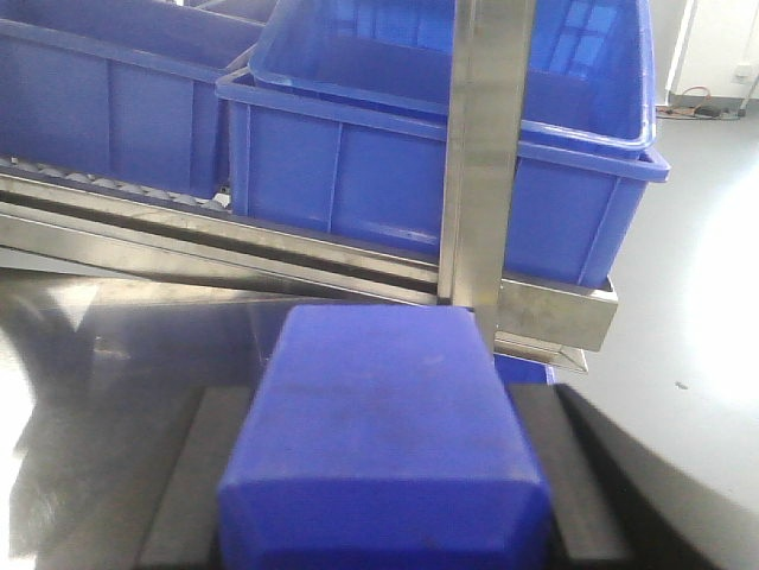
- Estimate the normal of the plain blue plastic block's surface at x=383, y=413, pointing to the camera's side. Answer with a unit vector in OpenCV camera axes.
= (0.00, -0.92, -0.39)
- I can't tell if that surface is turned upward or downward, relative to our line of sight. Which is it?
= up
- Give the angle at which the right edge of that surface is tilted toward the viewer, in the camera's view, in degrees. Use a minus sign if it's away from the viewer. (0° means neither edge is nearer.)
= 0
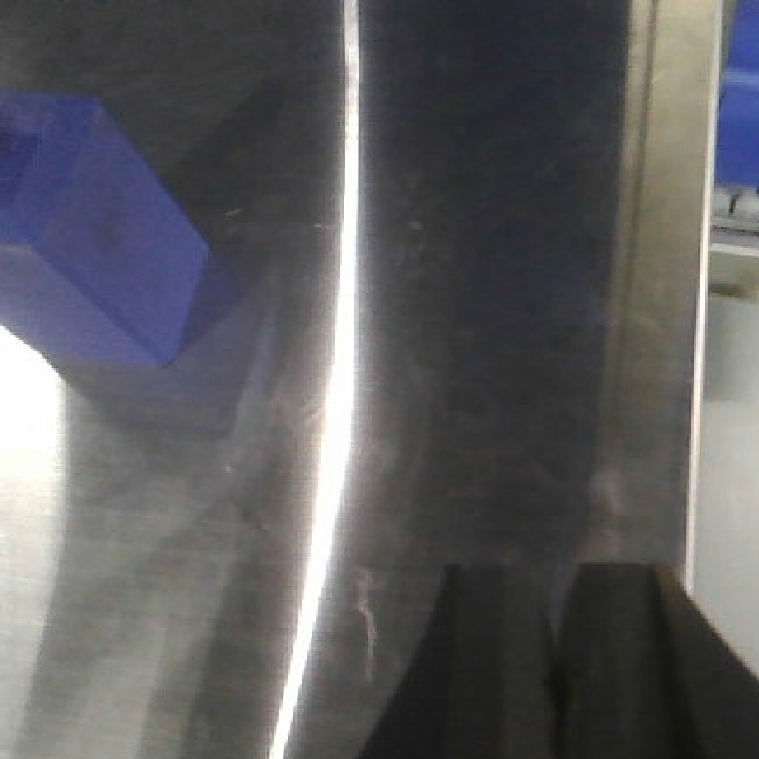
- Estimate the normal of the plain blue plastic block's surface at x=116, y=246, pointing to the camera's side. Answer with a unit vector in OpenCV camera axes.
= (0.94, 0.06, -0.34)
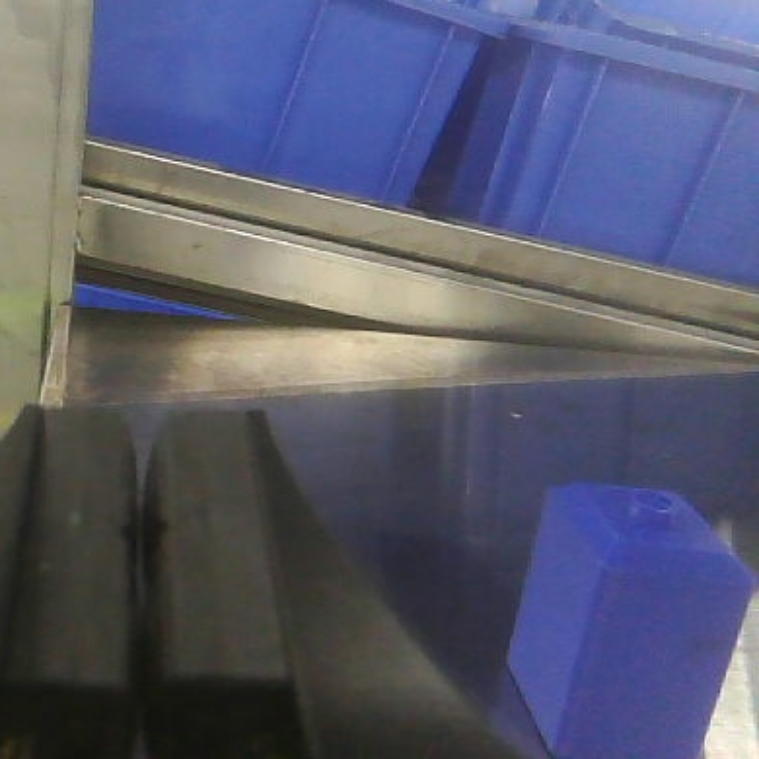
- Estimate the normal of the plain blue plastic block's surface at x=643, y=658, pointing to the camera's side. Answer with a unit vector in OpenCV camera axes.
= (0.18, 0.41, -0.90)
